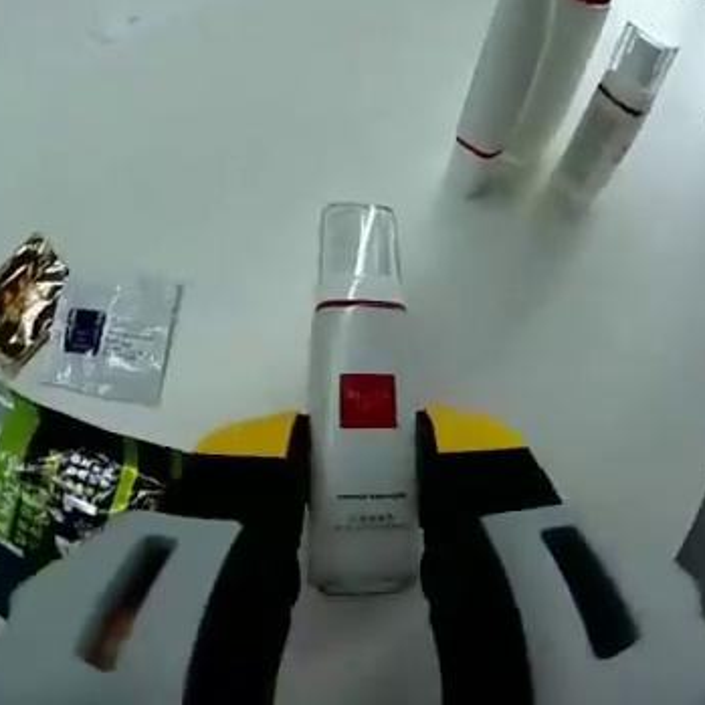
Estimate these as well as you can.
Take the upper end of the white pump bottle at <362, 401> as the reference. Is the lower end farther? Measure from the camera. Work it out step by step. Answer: Ends: lower <371, 593>; upper <351, 203>
Axis, upper to lower (right, down, forward): [0.04, 0.93, -0.36]
Result: No
